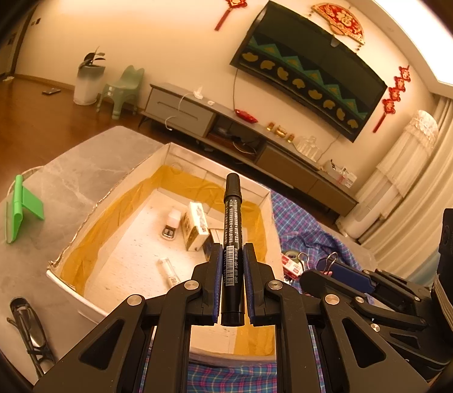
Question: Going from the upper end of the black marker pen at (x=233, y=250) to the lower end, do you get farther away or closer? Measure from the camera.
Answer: closer

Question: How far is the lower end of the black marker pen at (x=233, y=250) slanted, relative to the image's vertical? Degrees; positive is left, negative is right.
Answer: 0

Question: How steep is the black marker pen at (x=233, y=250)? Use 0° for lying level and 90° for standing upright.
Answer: 7 degrees

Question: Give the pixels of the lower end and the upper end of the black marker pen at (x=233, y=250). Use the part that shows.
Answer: (x=233, y=326) and (x=233, y=173)

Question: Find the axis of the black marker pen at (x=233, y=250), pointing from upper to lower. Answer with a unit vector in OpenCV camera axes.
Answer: [-0.02, 0.69, -0.72]

